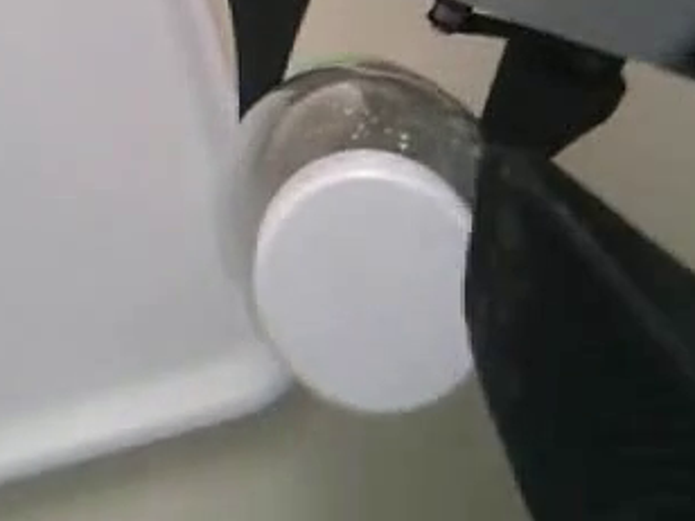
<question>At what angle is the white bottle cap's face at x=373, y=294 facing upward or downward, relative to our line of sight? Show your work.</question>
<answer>Normal (right, down, forward): [-0.03, 0.07, -1.00]
Result: 6° downward</answer>
